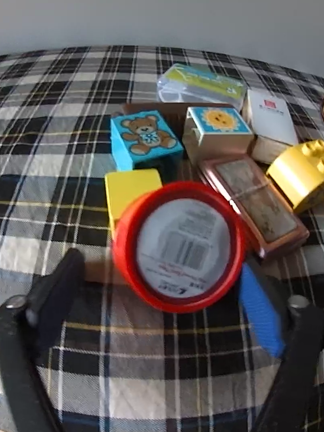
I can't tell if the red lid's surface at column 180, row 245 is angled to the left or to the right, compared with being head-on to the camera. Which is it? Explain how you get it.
Normal (right, down, forward): [0.29, -0.04, -0.96]
Result: To the right.
